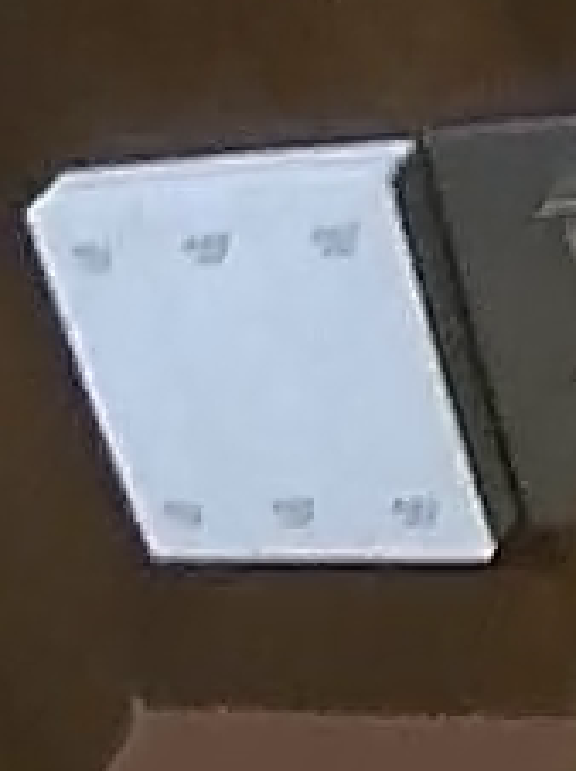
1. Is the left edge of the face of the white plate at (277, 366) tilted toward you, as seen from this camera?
No
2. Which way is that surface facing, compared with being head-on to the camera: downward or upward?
Down
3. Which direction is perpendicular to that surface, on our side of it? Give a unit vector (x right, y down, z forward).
[-0.43, 0.53, -0.73]
